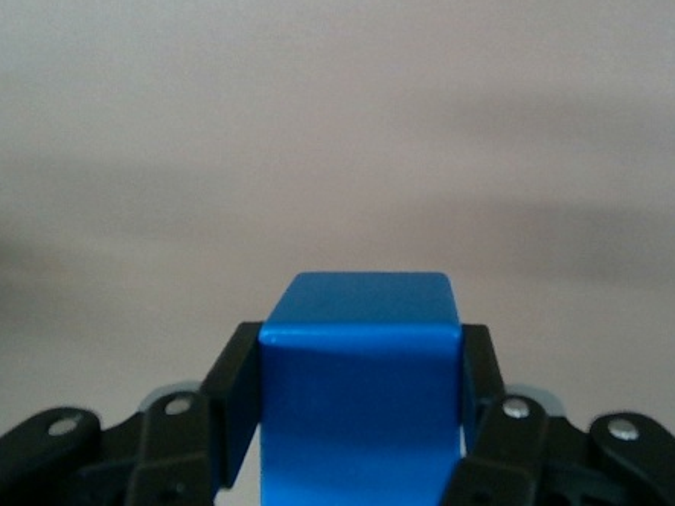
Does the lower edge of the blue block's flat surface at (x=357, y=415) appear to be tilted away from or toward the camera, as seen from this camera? away
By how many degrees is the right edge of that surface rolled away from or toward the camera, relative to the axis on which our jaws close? toward by 1°
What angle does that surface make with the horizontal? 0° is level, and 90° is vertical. 9°
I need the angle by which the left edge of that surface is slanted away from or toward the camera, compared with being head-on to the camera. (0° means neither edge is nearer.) away by 6°
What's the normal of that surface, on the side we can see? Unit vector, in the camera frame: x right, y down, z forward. x=-0.13, y=0.23, z=-0.96
